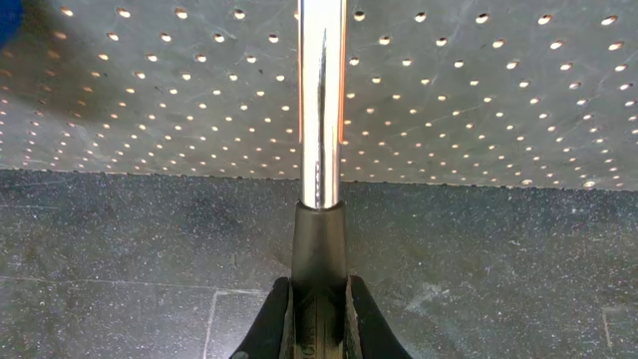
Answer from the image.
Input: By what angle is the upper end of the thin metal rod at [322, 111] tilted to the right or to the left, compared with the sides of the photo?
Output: right by 1 degree
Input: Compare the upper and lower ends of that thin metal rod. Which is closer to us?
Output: upper
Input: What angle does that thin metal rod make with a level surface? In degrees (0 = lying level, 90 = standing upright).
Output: 43 degrees
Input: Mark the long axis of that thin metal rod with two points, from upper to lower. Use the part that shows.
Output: [323, 0] and [320, 208]
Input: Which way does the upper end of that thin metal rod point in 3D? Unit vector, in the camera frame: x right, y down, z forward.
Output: [0.01, -0.93, -0.37]
